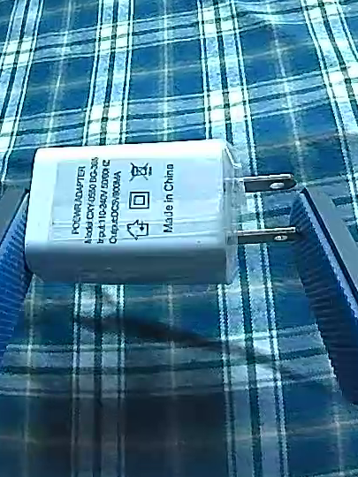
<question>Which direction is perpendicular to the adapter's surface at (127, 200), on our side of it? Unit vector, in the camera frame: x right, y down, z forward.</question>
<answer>[-0.08, -0.30, -0.95]</answer>
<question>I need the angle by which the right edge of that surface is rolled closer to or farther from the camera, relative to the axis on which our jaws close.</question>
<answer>5 degrees closer</answer>
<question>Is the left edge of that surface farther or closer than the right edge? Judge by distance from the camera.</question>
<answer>farther</answer>
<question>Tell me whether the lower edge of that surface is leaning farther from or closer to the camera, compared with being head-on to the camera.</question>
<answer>closer</answer>
